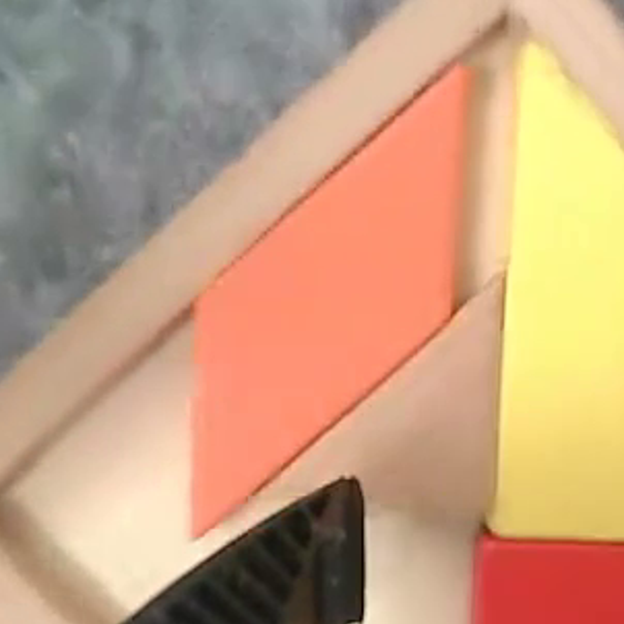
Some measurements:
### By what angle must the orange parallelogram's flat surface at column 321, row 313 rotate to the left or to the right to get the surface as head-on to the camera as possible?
Turn it right by 6°.

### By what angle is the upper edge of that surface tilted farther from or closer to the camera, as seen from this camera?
Closer by 3°.

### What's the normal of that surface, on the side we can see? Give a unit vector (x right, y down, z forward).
[-0.11, 0.06, -0.99]

